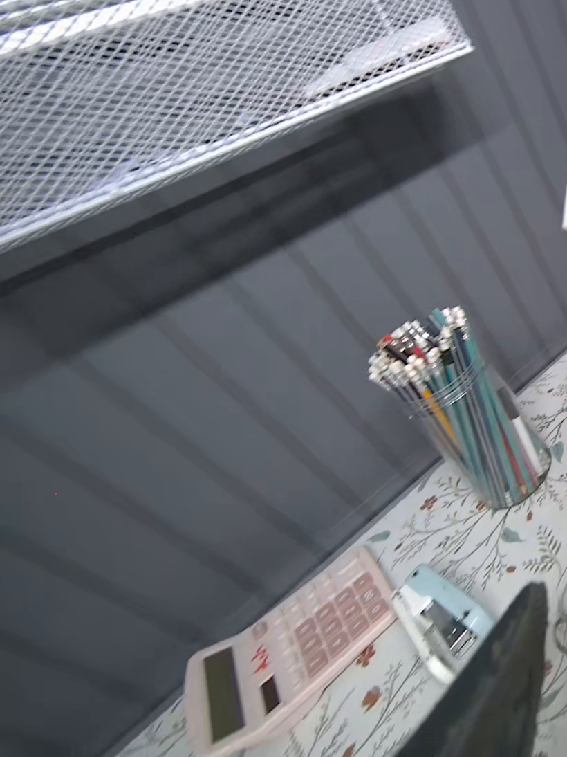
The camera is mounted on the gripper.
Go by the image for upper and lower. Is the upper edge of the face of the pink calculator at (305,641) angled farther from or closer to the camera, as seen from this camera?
Farther.
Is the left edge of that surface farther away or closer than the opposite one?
Farther away.
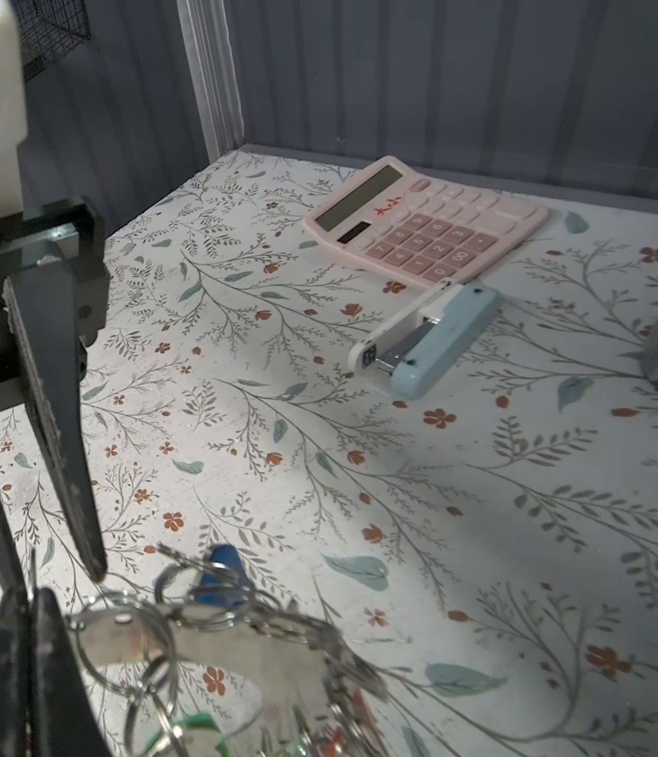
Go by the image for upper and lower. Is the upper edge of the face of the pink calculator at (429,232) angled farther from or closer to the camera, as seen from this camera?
Farther.
